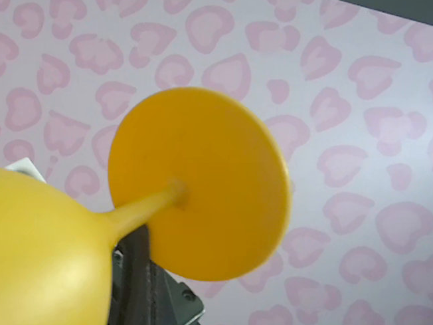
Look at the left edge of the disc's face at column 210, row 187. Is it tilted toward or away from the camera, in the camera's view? Away from the camera
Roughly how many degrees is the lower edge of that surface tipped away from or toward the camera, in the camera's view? 8° away from the camera
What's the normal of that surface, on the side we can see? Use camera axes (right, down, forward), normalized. x=-0.34, y=0.08, z=-0.94
